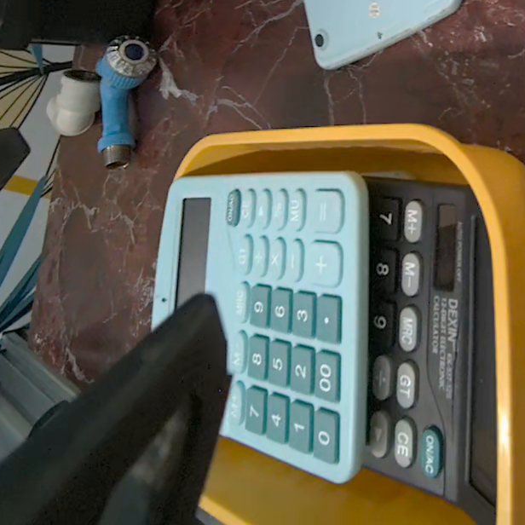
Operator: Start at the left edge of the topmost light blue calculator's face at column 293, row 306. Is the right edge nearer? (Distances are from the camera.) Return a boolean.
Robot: True
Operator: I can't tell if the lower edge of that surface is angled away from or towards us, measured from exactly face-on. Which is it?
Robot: Away
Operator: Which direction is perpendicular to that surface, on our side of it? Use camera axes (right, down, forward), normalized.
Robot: (-0.82, 0.08, -0.56)
